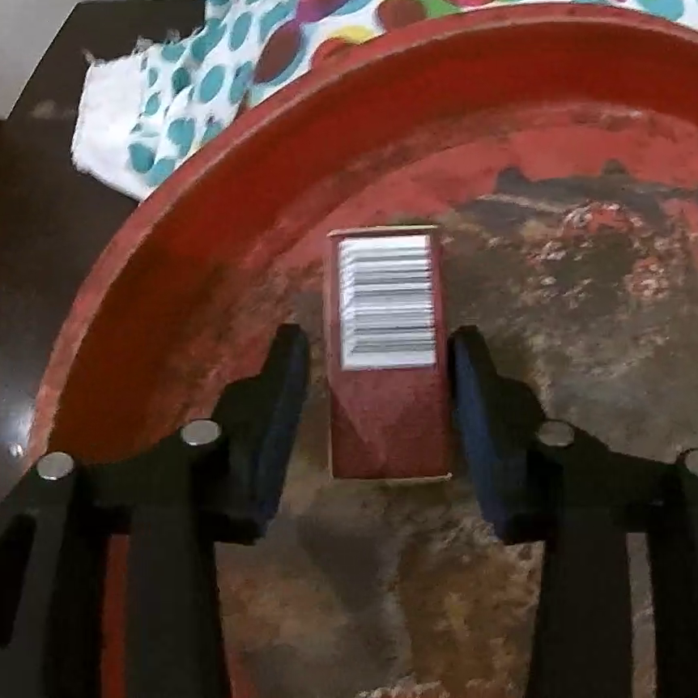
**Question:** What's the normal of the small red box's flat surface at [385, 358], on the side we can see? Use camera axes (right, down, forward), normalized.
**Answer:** (-0.07, -0.10, -0.99)

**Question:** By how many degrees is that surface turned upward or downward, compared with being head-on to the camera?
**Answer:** 5 degrees upward

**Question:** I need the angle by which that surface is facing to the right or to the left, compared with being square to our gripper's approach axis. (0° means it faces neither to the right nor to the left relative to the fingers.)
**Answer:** 2 degrees to the left

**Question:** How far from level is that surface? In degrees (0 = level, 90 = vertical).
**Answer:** 3 degrees

